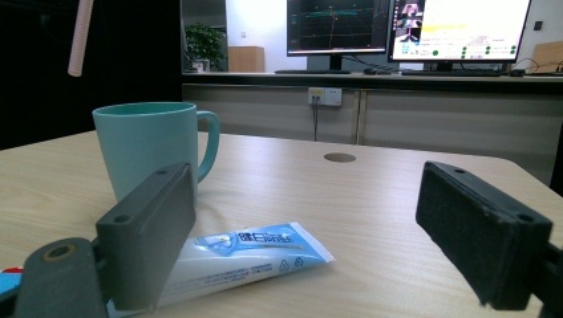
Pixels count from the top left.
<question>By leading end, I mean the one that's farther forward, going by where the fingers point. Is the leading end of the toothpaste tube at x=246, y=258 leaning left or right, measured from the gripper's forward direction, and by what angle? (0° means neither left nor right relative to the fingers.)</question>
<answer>61° right</answer>
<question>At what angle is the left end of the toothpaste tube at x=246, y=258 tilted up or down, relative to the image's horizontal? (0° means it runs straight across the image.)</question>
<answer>13° down</answer>
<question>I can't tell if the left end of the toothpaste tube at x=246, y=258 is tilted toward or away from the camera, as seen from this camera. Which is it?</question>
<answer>toward the camera</answer>
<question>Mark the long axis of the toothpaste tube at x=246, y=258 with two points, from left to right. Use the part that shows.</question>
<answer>x=155, y=279 and x=328, y=239</answer>
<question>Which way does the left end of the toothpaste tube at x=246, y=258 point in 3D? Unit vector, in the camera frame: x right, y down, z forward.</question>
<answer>x=-0.87, y=0.05, z=-0.50</answer>
